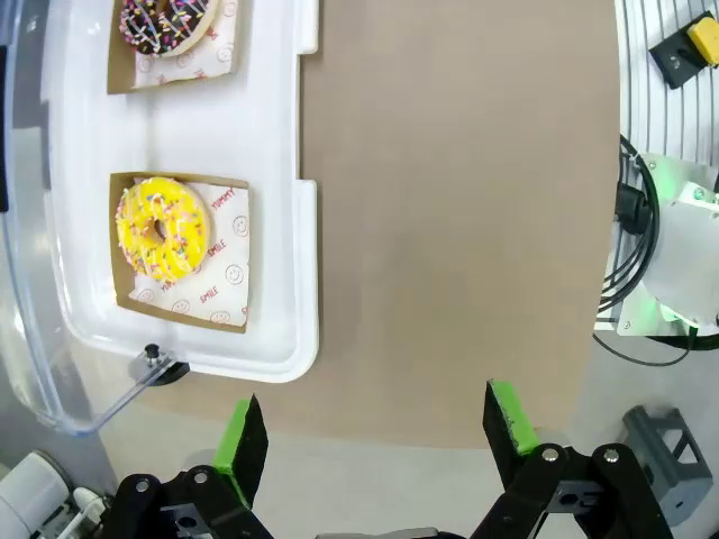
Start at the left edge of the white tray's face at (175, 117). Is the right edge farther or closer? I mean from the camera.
Closer.
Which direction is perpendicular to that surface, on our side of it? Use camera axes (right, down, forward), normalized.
x=-0.14, y=0.27, z=-0.95
